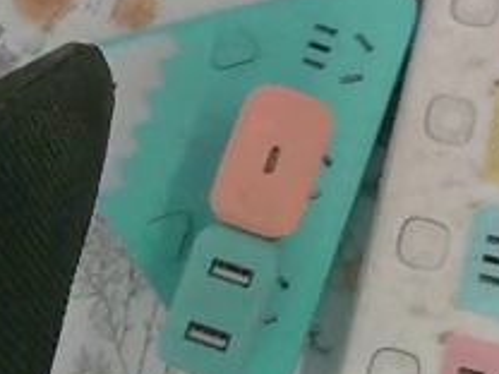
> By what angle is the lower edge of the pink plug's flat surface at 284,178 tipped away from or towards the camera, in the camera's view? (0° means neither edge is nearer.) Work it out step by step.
Normal (right, down, forward): (-0.11, -0.02, -0.99)
Result: Towards the camera by 1°
